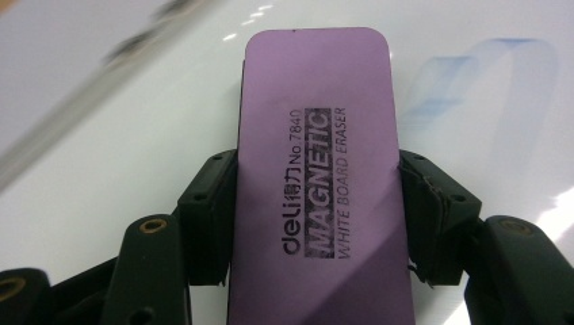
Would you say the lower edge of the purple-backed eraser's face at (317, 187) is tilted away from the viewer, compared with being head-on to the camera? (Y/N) N
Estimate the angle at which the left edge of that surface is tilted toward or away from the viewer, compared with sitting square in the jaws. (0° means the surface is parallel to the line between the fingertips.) 3° away
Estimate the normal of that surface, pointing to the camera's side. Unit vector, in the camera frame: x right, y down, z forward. x=-0.05, y=-0.27, z=-0.96
